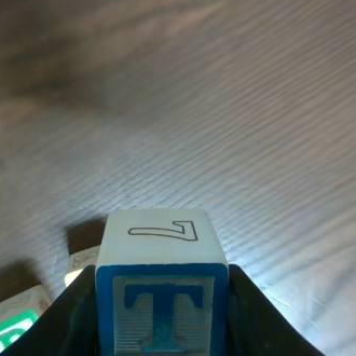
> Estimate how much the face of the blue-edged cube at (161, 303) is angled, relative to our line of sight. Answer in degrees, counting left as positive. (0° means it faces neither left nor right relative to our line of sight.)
-3
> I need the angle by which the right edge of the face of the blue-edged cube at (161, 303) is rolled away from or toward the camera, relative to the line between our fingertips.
2° away
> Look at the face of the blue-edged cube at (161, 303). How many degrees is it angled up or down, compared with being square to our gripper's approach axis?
19° up
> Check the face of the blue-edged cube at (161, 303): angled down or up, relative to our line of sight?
Down
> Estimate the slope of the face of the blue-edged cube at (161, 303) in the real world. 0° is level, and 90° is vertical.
8°
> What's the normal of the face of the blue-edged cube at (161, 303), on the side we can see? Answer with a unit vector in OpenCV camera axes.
[0.09, 0.17, -0.98]
